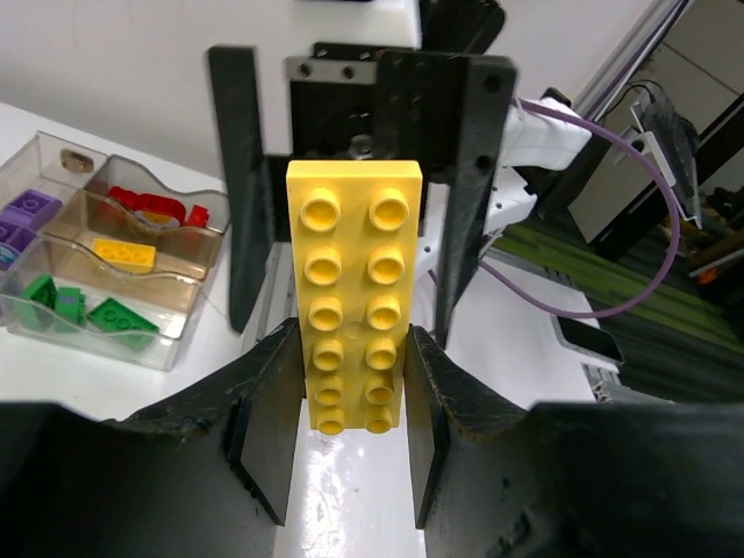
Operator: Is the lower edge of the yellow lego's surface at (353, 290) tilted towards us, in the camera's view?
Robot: No
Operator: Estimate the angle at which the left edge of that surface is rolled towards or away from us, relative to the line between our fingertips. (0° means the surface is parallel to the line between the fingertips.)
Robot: Towards by 2°
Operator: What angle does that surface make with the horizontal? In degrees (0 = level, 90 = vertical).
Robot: 81°
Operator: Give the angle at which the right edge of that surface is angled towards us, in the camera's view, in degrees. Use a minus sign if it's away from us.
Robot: 0
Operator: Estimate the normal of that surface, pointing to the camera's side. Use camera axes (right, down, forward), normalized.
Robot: [0.03, 0.57, -0.82]
